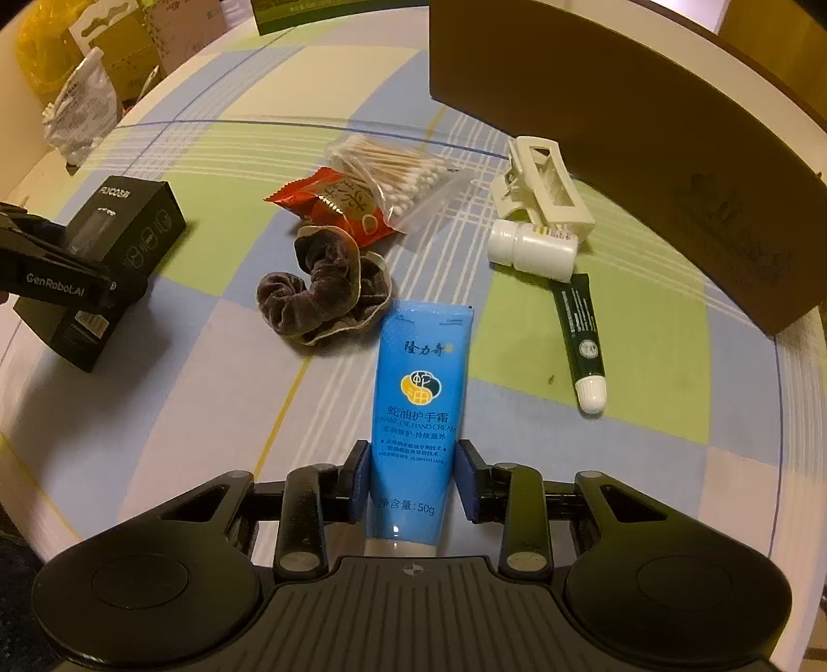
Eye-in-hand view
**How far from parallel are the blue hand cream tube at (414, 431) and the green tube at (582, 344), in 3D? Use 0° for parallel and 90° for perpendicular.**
9 degrees

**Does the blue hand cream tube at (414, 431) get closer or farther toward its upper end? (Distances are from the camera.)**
Farther

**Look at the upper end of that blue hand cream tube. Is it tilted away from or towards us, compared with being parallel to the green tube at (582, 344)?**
Towards

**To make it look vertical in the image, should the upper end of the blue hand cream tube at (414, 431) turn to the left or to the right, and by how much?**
Turn it left by 8 degrees

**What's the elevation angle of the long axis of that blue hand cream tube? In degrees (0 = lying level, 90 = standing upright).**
1 degree

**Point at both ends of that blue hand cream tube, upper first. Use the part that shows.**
(431, 301) and (396, 559)

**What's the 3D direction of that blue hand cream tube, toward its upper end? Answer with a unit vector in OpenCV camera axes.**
x=0.13, y=-0.90, z=0.42

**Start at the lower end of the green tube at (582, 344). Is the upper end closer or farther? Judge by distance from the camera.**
Farther

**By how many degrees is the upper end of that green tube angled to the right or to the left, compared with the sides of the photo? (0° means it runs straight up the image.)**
Left by 11 degrees

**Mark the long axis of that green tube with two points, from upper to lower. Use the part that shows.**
(567, 275) and (594, 414)

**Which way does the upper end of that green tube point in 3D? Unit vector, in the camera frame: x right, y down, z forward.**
x=0.05, y=-0.84, z=0.54

